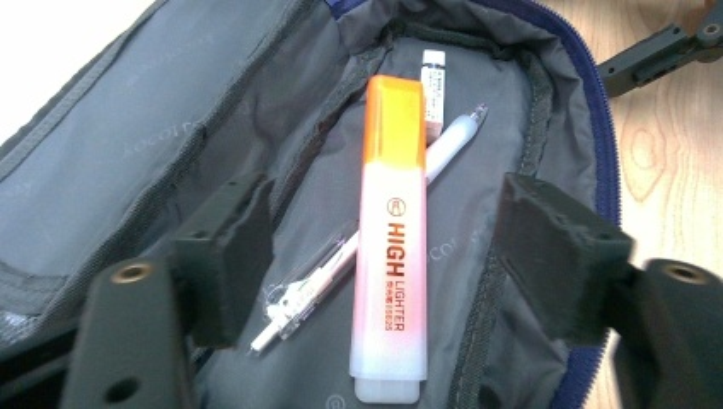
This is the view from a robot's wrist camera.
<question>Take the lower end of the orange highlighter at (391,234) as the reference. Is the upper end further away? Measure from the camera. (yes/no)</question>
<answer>yes</answer>
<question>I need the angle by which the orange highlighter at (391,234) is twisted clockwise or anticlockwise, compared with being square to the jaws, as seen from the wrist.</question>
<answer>4 deg clockwise</answer>
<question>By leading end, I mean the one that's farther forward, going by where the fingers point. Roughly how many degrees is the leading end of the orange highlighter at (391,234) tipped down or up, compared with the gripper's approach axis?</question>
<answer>54 deg up</answer>
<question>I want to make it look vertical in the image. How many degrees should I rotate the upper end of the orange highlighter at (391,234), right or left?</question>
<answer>turn it 2 deg left</answer>
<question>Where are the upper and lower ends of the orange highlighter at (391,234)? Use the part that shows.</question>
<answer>(397,75) and (384,404)</answer>
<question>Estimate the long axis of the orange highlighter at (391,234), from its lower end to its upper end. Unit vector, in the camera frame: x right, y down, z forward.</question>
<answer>(0.06, -0.94, 0.32)</answer>
